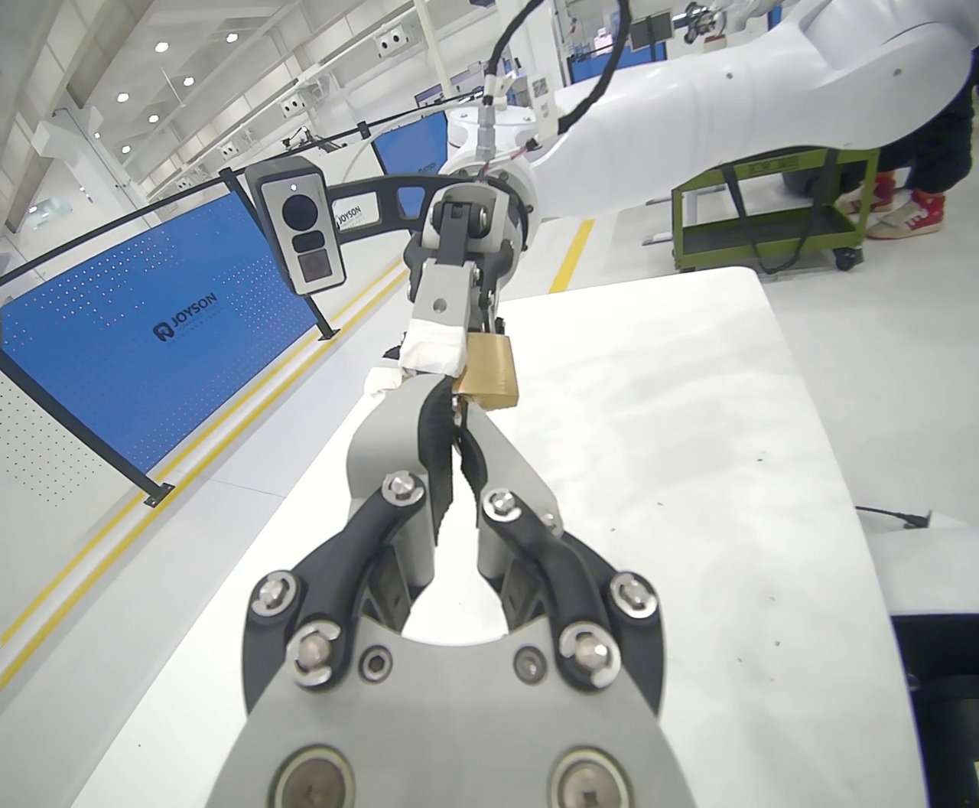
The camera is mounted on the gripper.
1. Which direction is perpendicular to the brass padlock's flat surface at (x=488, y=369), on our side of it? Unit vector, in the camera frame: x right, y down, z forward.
[0.32, -0.45, -0.84]
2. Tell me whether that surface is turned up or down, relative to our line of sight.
up
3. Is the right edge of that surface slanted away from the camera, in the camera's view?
yes
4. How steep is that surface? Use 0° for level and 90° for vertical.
41 degrees
